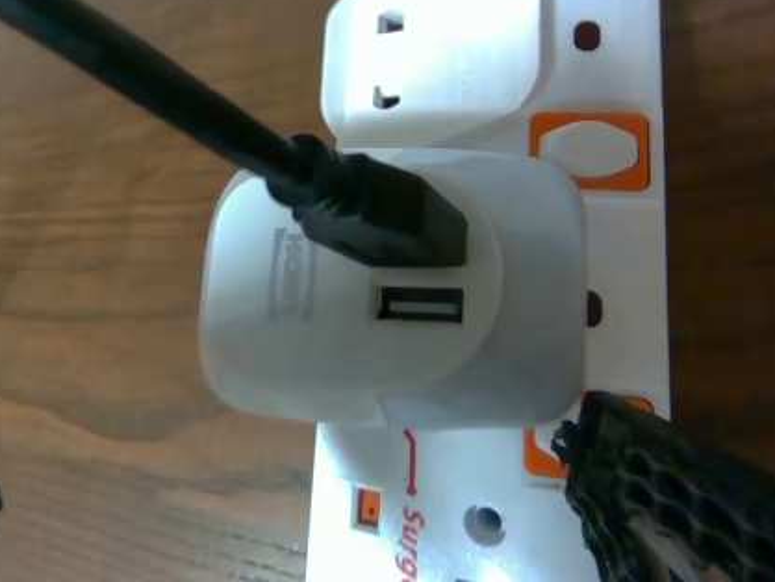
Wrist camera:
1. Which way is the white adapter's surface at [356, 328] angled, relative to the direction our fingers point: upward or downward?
Upward.
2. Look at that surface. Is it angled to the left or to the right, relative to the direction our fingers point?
To the left.
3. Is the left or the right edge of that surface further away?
The left edge.
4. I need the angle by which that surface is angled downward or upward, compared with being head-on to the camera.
2 degrees upward.
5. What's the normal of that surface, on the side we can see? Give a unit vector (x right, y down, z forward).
[-0.27, -0.09, -0.96]
